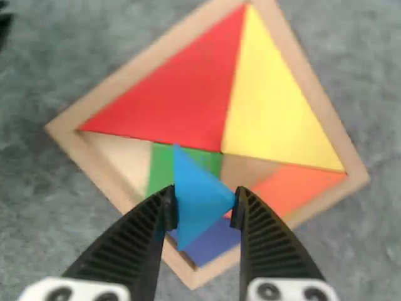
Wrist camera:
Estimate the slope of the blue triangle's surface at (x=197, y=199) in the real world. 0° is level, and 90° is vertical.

12 deg.

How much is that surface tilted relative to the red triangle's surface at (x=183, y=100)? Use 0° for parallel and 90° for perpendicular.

11 deg.

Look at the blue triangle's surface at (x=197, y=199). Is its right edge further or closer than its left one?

Closer.

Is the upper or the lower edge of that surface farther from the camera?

Lower.

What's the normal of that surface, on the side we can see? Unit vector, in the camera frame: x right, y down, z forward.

[-0.12, 0.35, -0.93]

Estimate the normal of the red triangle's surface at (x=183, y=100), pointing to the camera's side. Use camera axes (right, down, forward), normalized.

[0.05, 0.27, -0.96]

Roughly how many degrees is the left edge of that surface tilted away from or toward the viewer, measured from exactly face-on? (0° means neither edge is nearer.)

0 deg.

